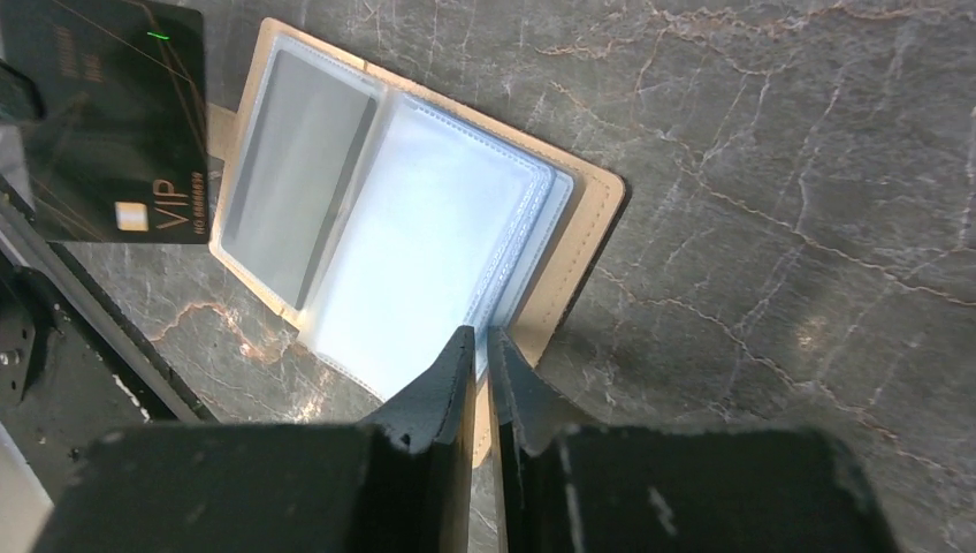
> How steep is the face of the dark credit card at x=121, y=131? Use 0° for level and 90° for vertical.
58°
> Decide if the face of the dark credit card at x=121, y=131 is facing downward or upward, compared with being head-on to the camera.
downward
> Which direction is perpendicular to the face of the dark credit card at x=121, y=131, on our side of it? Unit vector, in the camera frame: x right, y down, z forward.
(0.43, 0.42, -0.80)
